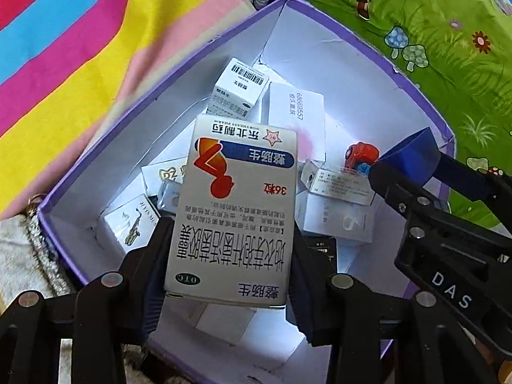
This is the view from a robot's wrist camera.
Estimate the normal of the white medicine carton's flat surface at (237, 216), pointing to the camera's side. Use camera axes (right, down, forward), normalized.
[0.18, -0.20, -0.96]
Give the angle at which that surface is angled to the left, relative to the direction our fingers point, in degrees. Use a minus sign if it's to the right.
-4
